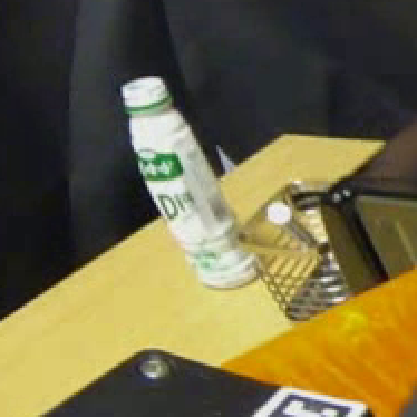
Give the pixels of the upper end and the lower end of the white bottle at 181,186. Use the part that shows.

137,78 and 236,289

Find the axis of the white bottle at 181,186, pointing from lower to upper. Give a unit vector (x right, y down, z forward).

[-0.35, -0.87, -0.34]

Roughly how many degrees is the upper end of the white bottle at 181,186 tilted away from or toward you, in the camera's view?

18° toward me

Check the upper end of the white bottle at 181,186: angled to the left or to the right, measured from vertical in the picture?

to the left

